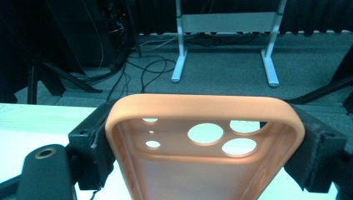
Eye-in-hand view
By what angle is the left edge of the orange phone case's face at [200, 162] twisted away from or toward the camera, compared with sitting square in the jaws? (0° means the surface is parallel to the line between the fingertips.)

4° away.

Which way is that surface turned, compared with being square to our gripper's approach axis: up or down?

Down.

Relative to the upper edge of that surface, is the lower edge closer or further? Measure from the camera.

Further.

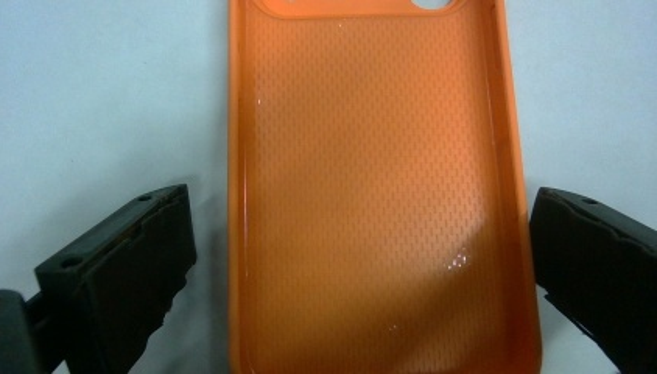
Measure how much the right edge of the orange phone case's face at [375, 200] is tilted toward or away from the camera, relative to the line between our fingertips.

0°.

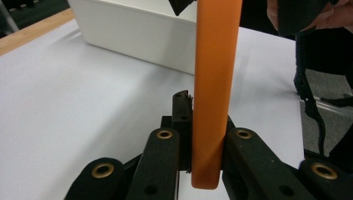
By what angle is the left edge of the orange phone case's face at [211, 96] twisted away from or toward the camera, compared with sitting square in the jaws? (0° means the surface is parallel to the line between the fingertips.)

4° away.

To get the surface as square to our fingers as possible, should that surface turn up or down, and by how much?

Turn it 4° up.

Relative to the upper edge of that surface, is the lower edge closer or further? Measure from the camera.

Further.

